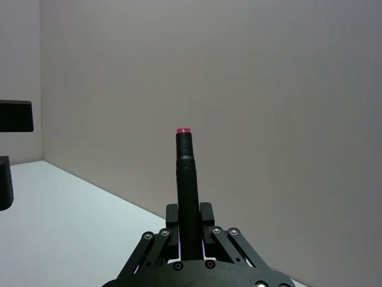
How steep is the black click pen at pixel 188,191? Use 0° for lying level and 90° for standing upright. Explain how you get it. Ends: lower 192,260; upper 184,128
Axis, upper to lower (right, down, forward): (0.07, 0.88, -0.48)
Up: (0.14, -0.93, -0.35)
Result: 40°.
